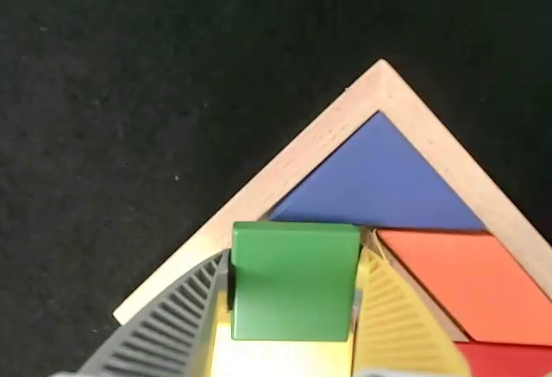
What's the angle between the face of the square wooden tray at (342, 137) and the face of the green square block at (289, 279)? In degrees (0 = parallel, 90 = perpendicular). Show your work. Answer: Normal (right, down, forward): (-0.08, 0.16, -0.98)
Other normal: (0.05, 0.24, -0.97)
Result: 9°
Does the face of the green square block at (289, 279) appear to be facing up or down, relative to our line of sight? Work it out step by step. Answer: Normal (right, down, forward): (0.05, 0.24, -0.97)
Result: down
